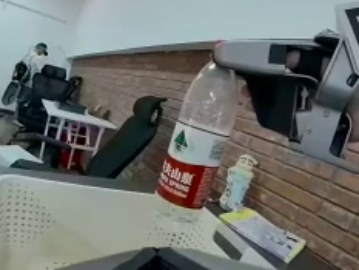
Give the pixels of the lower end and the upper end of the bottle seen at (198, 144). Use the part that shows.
(171, 221) and (224, 65)
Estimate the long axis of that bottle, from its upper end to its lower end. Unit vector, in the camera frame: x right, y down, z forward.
x=-0.31, y=0.94, z=0.11
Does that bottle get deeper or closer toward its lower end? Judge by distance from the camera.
Deeper.
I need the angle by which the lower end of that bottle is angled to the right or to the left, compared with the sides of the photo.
19 deg to the left.
